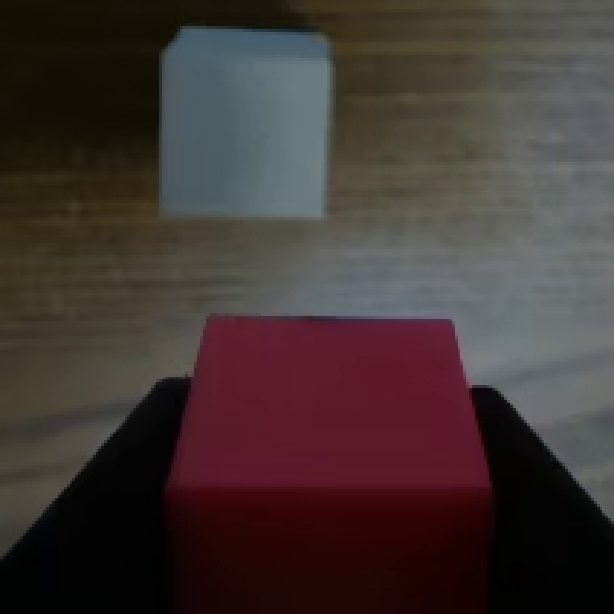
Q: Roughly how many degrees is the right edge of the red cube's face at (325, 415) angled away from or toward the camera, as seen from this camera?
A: Away from the camera by 4°.
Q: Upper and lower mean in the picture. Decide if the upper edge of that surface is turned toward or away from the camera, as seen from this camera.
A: Away from the camera.
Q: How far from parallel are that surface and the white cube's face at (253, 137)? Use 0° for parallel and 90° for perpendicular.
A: 72°.
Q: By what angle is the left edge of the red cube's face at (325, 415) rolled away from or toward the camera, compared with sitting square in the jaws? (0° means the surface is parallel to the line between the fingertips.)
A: Toward the camera by 3°.
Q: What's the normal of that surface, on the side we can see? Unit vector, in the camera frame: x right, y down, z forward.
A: x=0.04, y=-0.82, z=-0.57
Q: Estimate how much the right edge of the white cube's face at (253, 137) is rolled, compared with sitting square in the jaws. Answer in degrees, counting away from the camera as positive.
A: 6
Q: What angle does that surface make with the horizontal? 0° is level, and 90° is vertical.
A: 8°.
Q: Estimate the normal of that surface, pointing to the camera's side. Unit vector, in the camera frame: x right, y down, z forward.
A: x=0.02, y=0.29, z=-0.96
